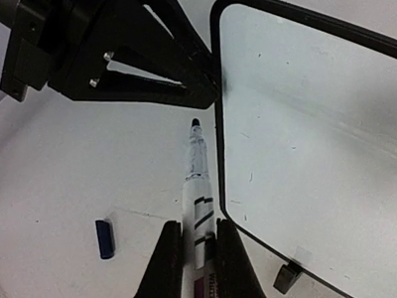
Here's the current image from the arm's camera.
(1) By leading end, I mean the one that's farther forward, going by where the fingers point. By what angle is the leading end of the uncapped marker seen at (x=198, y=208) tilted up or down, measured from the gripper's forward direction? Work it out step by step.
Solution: Ends: upper (x=197, y=118); lower (x=199, y=297)
Axis, lower to upper (right, down, forward): (-0.01, -0.67, 0.74)
Fingers: (0.00, -0.66, 0.75)
Result: Up by 1°.
